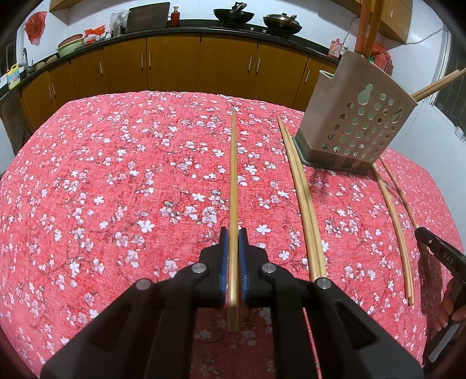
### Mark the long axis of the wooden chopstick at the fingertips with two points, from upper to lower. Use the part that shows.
(233, 108) and (233, 331)

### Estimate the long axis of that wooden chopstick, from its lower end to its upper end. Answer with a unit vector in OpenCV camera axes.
(0.00, -0.73, 0.68)

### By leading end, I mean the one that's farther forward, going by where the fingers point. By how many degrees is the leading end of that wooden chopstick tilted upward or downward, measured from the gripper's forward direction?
Upward by 32 degrees.

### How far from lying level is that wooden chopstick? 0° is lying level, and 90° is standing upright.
4 degrees.

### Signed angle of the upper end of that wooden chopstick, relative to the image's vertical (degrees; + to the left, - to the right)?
0

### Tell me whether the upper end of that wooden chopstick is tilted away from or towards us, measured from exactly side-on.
Away from us.

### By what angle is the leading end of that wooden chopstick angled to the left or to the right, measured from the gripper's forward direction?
To the right by 1 degree.

